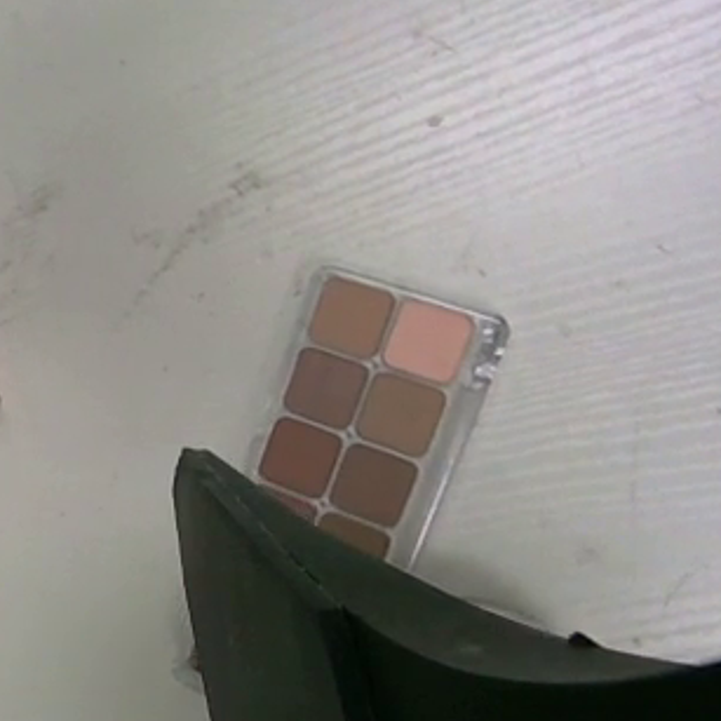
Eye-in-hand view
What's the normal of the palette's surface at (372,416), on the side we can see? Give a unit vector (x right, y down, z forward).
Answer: (-0.07, 0.01, -1.00)
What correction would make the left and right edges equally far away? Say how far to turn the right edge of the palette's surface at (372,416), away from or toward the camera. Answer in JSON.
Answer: {"turn": "away", "degrees": 4}
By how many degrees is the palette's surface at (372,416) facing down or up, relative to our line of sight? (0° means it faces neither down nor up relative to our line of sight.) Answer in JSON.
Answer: {"direction": "down", "degrees": 4}
